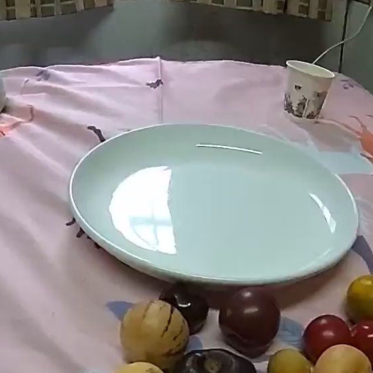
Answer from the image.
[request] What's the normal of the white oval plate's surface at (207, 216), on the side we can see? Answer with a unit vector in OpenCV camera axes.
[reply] (0.06, -0.84, -0.53)
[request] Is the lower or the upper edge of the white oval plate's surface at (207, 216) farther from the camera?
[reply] Upper.
